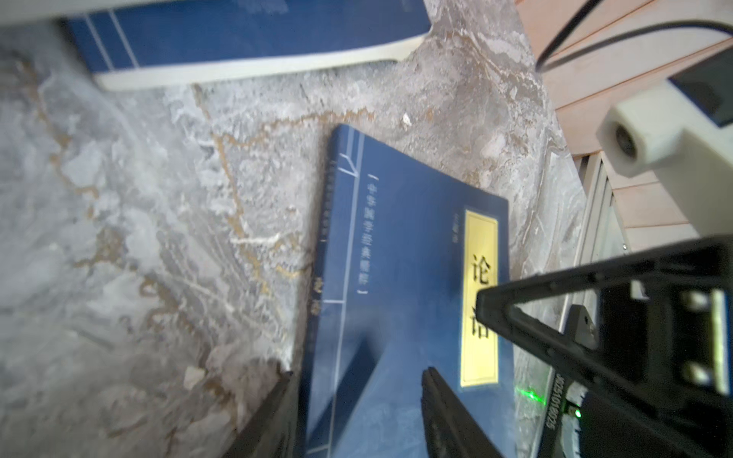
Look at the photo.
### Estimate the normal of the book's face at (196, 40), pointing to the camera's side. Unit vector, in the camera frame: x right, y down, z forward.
x=0.57, y=0.02, z=-0.82

